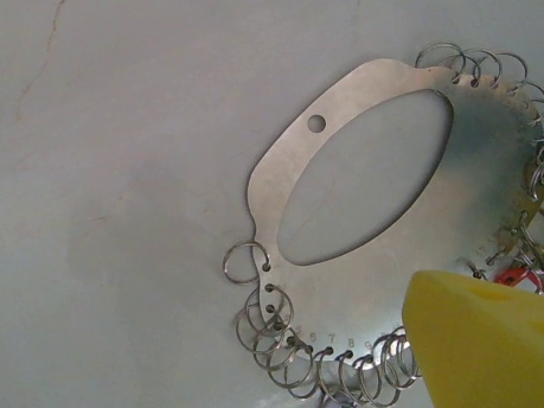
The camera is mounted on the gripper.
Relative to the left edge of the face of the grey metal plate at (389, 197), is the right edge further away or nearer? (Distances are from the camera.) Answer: Further away.
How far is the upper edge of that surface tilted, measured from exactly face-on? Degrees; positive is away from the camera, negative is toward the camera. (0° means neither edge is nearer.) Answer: -2
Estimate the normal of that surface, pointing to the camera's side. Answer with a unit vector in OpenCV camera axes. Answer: (0.24, 0.06, -0.97)
